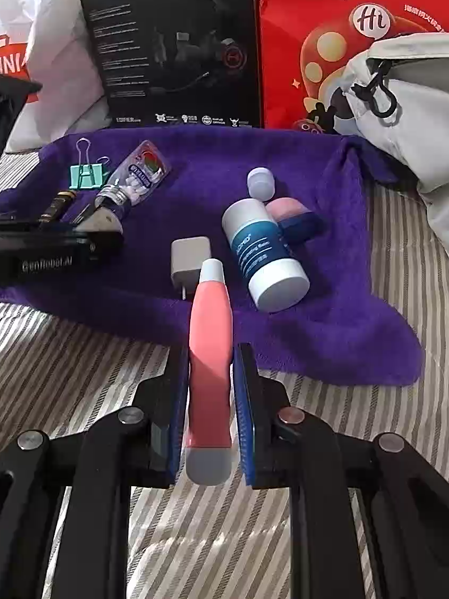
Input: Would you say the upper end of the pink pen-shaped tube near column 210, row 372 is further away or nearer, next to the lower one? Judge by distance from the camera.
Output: Further away.
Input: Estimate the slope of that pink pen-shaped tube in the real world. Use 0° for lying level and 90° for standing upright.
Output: 8 deg.
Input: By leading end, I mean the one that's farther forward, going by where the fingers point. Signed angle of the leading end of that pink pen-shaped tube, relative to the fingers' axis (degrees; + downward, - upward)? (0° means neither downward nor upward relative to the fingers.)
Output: -44
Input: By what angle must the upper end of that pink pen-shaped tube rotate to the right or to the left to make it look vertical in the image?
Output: Turn it 1 deg left.
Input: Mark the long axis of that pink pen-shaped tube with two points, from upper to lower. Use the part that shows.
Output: column 211, row 258 and column 209, row 485
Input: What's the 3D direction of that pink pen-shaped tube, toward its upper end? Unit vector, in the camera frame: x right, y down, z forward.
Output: x=-0.01, y=-0.90, z=0.44
